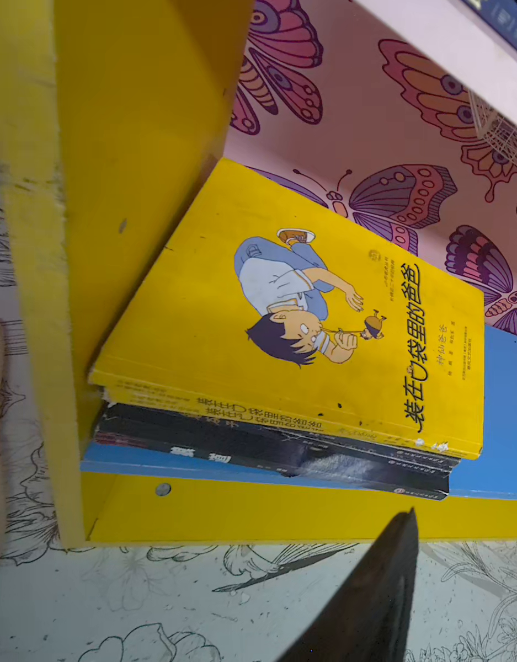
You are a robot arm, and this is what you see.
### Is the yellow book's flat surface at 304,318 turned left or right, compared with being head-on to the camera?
right

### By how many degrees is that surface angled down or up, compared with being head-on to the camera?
28 degrees up

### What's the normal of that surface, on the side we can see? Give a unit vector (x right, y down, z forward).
[0.19, -0.43, -0.88]

